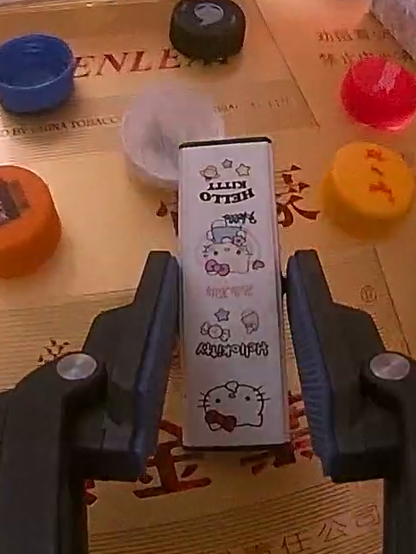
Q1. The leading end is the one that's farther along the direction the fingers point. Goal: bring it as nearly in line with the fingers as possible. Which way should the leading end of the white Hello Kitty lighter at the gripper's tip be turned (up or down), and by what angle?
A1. Turn it down by 50°.

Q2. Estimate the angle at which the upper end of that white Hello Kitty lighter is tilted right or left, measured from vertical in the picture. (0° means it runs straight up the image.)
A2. Left by 3°.

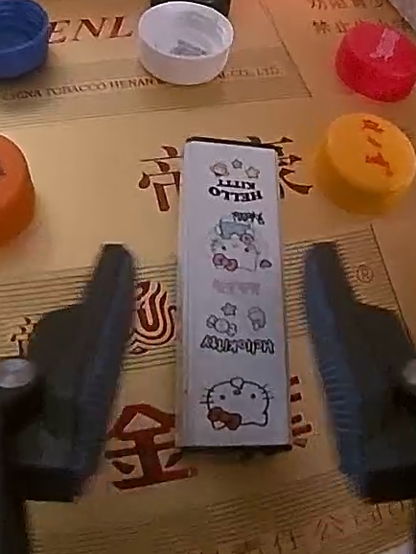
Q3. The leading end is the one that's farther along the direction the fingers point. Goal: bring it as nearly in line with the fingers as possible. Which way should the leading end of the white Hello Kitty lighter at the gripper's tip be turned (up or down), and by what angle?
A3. Turn it down by 40°.

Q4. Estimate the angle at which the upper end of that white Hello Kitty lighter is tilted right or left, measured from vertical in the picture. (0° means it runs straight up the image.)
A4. Left by 1°.

